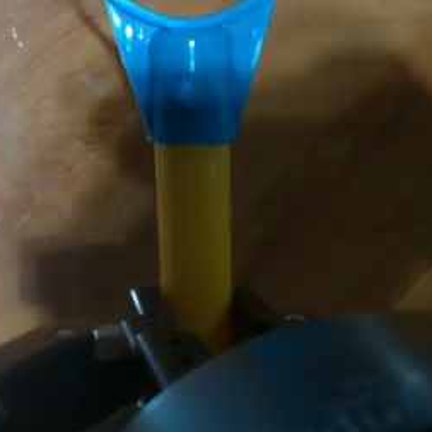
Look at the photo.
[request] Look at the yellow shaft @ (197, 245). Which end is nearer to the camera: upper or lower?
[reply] the upper end
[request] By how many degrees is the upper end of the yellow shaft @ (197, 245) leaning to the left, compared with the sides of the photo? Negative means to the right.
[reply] 3
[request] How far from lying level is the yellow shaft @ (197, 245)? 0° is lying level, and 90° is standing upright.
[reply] 4 degrees
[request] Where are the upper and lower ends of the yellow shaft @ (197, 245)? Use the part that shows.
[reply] (191, 143) and (203, 351)
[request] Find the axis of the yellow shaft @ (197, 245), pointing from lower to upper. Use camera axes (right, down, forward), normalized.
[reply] x=-0.04, y=-0.97, z=-0.22
